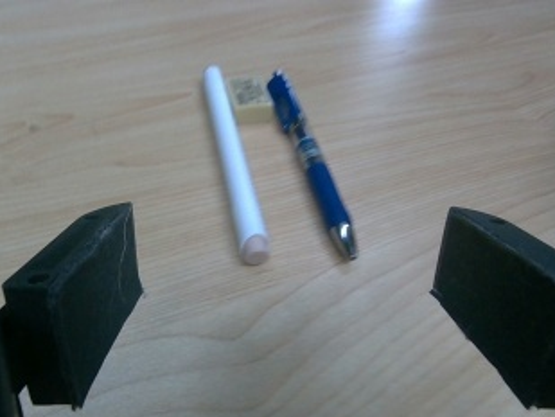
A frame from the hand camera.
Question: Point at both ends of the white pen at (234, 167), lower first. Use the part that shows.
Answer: (259, 263) and (208, 66)

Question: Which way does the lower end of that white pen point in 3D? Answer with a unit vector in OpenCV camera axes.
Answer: [0.24, 0.73, -0.64]

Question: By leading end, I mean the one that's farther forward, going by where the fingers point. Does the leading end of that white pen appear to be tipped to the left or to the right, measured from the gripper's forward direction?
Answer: left

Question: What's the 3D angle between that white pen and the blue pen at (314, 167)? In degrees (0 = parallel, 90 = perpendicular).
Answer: 0°

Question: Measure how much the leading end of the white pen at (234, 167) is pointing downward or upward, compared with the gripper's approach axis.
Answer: up by 32°

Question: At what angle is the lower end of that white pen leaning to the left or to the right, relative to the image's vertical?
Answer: right by 14°

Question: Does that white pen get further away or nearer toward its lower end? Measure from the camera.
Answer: nearer

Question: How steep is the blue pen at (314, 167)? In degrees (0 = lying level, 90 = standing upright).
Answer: 0°

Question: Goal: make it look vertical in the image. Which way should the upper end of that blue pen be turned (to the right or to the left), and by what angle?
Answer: turn it right by 24°

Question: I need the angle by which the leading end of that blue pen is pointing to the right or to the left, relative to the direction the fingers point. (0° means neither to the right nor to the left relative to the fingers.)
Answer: left by 13°

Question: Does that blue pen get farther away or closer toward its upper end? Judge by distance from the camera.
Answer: farther away

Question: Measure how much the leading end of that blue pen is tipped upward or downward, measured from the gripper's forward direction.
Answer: up by 32°

